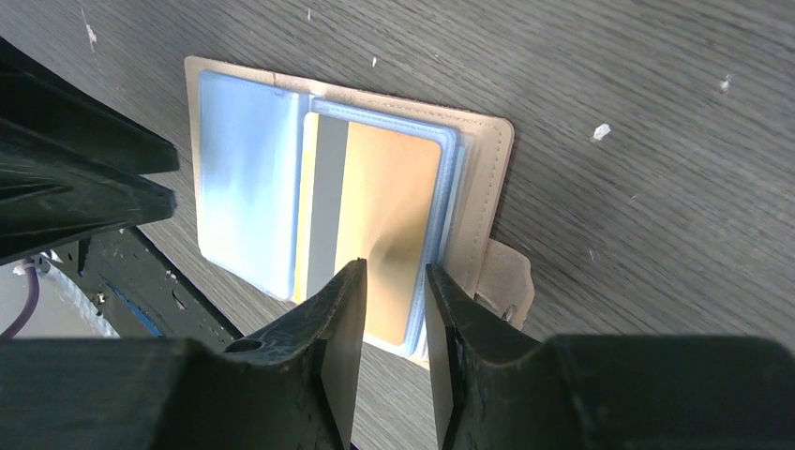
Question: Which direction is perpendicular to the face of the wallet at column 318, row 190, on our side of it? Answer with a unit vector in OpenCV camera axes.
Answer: x=-0.52, y=0.26, z=-0.81

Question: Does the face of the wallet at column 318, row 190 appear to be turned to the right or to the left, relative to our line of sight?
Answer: to the left

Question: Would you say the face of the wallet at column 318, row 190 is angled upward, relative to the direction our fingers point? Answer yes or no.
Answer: yes

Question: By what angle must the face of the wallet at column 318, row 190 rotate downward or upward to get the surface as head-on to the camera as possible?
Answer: turn it 15° upward

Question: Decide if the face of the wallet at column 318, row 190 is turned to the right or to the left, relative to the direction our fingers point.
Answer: to the left

